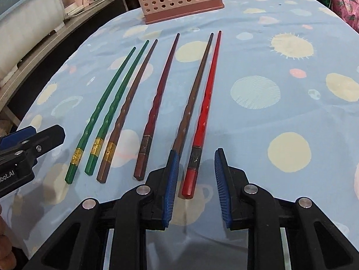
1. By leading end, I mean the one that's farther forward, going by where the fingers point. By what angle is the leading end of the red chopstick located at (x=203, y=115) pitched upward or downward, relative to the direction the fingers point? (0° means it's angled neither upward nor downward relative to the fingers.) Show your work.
Ends: upper (x=220, y=30); lower (x=186, y=199)
Axis, lower to upper (right, down, forward): x=0.23, y=-0.84, z=0.49
Fingers: x=0.09, y=-0.38, z=0.92
Result: upward by 36°
